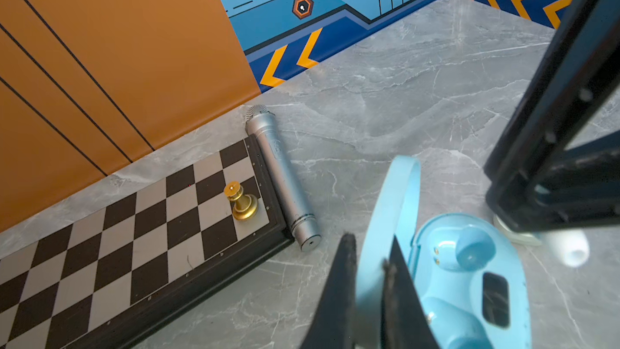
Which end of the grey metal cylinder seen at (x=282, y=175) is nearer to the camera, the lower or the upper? The lower end.
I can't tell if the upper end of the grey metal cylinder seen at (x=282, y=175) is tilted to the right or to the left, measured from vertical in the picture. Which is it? To the left.
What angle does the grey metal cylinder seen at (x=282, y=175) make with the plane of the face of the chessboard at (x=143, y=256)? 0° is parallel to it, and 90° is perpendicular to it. 4 deg.
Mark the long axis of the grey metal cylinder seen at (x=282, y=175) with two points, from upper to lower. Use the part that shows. (x=255, y=105) and (x=312, y=249)
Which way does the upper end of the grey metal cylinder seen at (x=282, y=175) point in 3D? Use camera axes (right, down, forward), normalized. [-0.39, -0.73, 0.55]
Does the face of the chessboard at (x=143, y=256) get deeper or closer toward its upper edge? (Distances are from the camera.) Deeper.
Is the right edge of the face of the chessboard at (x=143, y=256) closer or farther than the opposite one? Closer.
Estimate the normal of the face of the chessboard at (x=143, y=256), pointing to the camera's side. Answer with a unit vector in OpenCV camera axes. [-0.26, -0.56, -0.79]
